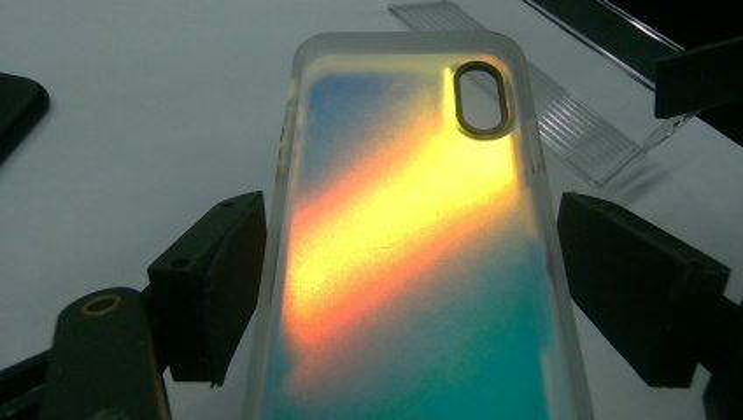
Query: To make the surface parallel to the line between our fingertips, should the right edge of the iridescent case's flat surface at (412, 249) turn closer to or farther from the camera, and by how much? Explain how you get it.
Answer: Normal (right, down, forward): x=-0.08, y=-0.37, z=-0.92
Line between the fingertips: x=1.00, y=0.00, z=0.00
Result: Turn it farther from the camera by 4 degrees
